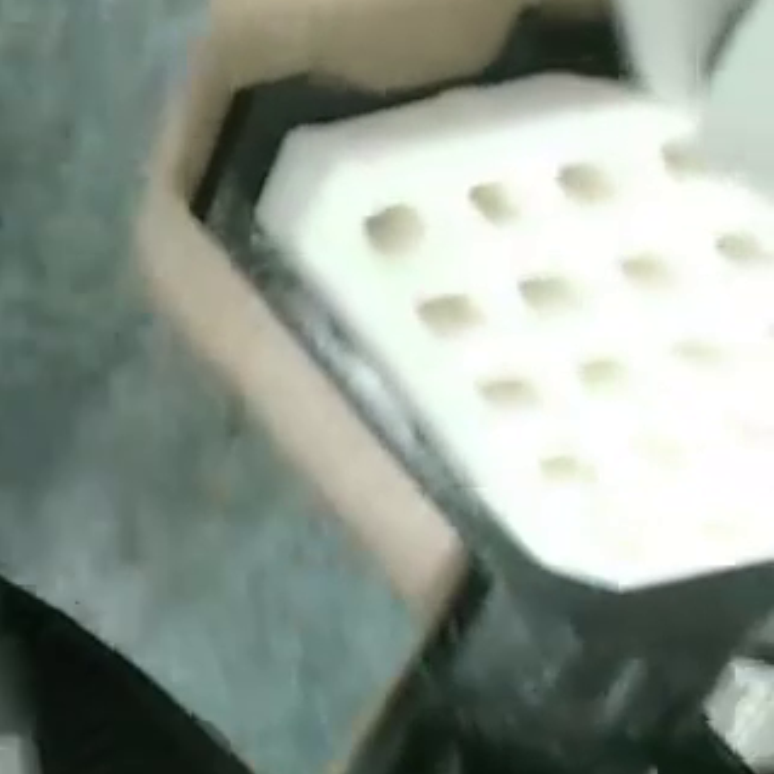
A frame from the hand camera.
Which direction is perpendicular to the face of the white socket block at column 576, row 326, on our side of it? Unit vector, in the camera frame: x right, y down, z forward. x=0.30, y=0.23, z=-0.92
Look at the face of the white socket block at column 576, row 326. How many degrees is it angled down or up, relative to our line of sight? 12 deg down.
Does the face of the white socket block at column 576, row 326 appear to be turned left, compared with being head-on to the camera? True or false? False.
